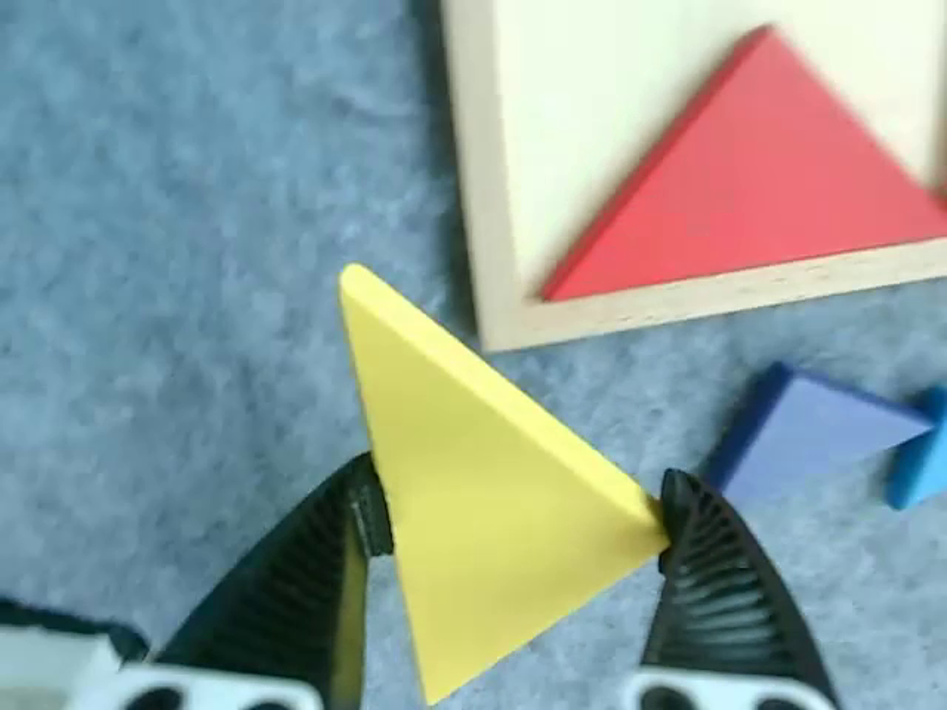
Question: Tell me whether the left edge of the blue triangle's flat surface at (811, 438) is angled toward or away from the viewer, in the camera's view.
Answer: toward the viewer

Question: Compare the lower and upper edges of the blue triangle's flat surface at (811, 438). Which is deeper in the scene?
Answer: the lower edge

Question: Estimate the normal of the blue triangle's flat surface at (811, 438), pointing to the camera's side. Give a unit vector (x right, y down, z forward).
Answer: x=0.11, y=0.34, z=-0.94

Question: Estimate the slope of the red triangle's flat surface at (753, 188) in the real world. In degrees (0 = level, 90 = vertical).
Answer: 1 degree

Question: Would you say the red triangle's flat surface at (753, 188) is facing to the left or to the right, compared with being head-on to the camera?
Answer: to the right

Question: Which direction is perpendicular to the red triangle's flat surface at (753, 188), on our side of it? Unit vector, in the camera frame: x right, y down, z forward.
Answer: x=0.08, y=0.33, z=-0.94

